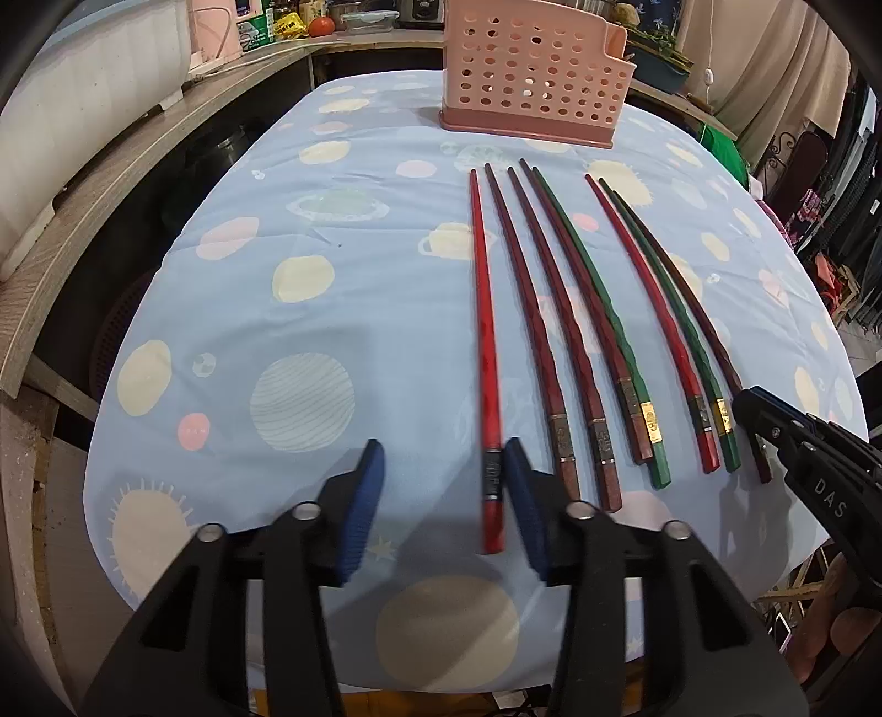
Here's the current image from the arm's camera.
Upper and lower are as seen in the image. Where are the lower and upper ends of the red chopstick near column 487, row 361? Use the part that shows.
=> column 492, row 553 and column 472, row 169
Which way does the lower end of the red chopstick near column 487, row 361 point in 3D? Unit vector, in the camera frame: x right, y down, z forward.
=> [-0.02, 0.87, -0.49]
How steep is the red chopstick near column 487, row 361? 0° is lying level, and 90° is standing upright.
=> 0°
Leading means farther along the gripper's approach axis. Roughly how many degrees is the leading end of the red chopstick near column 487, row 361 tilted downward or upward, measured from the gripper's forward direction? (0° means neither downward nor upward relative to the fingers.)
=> 45° up
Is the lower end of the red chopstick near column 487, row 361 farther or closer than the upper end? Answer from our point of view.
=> closer
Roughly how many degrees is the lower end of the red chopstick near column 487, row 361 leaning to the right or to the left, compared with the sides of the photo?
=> 3° right
